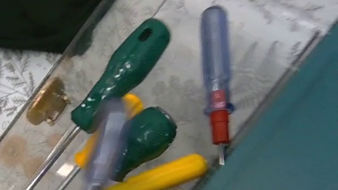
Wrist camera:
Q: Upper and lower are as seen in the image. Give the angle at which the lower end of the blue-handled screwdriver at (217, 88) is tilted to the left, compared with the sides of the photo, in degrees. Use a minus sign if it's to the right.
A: -3
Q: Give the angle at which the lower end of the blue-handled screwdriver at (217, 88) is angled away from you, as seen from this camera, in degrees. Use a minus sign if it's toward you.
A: -22
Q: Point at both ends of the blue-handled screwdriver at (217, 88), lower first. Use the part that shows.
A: (221, 164) and (213, 6)
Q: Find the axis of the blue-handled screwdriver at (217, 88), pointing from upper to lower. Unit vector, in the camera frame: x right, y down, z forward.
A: [0.06, 0.93, -0.36]
